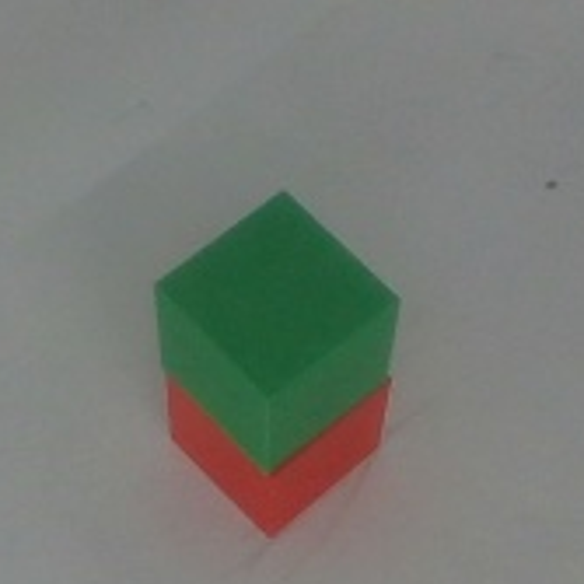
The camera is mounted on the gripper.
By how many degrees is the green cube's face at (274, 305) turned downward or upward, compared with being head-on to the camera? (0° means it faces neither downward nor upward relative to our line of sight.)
22 deg up
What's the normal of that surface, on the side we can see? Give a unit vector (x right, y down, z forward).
x=-0.03, y=-0.38, z=-0.92
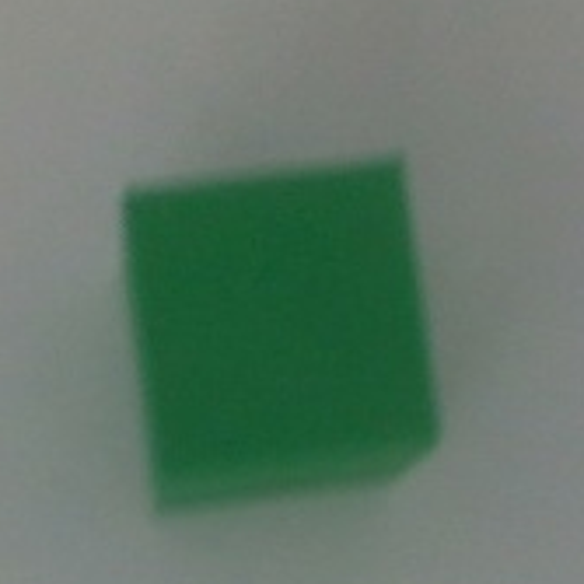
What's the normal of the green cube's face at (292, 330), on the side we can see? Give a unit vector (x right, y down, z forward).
x=0.17, y=-0.13, z=-0.98
